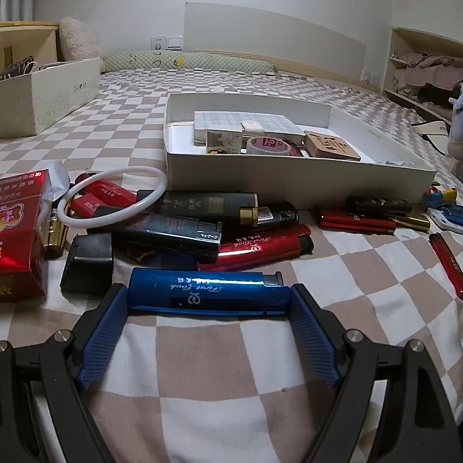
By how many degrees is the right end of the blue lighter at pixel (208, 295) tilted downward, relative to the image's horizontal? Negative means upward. 3
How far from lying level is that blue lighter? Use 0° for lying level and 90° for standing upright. 2°
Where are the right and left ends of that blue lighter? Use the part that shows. (290, 297) and (127, 287)
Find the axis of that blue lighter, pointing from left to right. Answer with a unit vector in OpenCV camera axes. (0.99, 0.06, 0.10)
